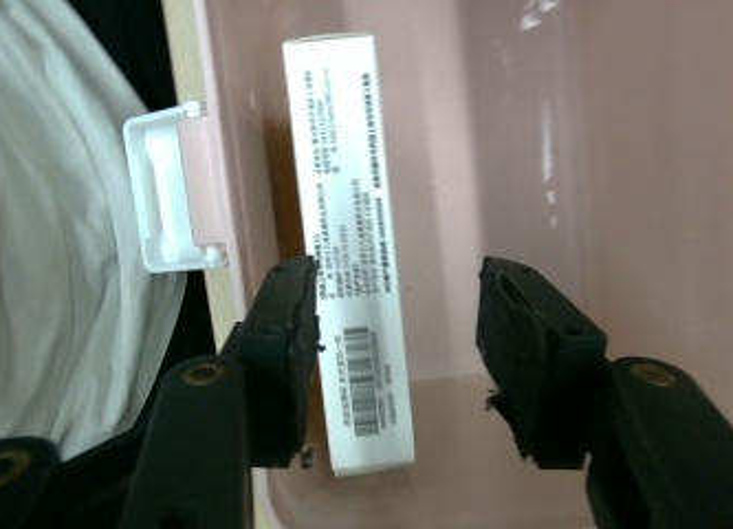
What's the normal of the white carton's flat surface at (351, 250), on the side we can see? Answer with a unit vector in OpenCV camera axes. [0.00, 0.10, -1.00]
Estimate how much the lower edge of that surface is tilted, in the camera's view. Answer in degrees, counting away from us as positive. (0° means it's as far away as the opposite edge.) 4
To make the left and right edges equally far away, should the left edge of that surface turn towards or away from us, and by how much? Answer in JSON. {"turn": "towards", "degrees": 2}
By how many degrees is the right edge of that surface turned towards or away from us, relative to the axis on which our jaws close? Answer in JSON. {"direction": "towards", "degrees": 2}
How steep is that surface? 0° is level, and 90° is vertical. 3°
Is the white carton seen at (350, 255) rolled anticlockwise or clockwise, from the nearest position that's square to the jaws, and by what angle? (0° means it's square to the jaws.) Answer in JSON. {"direction": "anticlockwise", "degrees": 7}
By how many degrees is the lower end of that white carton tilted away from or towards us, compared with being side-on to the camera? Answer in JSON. {"direction": "away", "degrees": 5}
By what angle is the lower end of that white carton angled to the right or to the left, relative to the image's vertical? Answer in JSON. {"direction": "right", "degrees": 6}
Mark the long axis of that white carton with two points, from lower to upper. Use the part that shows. (374, 472) and (326, 35)
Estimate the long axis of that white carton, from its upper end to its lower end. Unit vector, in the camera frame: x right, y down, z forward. [0.11, 0.99, 0.09]
